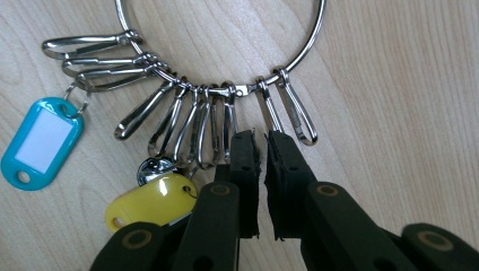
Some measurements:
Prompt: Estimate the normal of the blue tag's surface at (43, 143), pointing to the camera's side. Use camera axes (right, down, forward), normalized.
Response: x=0.09, y=0.24, z=-0.97

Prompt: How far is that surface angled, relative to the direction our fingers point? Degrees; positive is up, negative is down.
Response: 4

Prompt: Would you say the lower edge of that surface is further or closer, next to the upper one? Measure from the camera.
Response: Further

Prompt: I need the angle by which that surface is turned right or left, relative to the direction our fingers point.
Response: 5° right

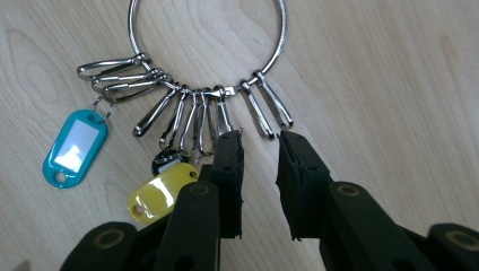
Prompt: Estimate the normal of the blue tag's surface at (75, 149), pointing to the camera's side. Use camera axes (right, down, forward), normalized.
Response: x=0.11, y=0.11, z=-0.99

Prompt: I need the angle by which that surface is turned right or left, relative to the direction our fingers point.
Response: 6° right

